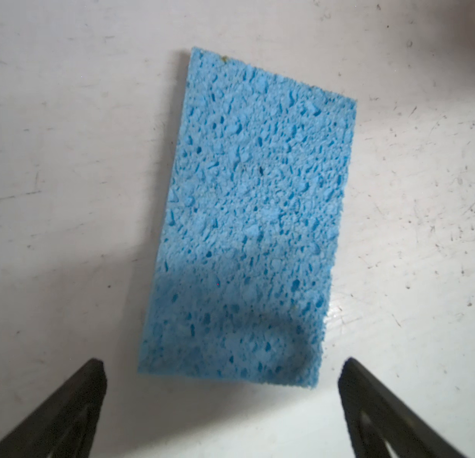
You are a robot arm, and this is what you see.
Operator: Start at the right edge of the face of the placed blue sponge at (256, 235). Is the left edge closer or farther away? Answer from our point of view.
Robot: Closer
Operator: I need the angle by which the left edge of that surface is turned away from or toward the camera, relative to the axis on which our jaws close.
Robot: 10° toward
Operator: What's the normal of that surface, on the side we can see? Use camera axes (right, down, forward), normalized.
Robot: (0.26, 0.02, -0.97)
